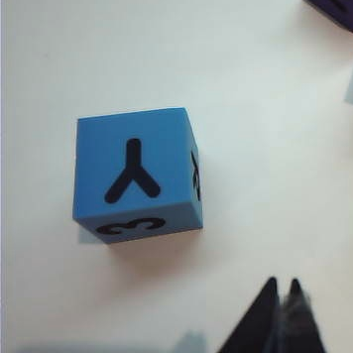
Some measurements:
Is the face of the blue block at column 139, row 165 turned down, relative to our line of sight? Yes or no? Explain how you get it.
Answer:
Normal (right, down, forward): x=-0.16, y=-0.34, z=-0.93
Result: No
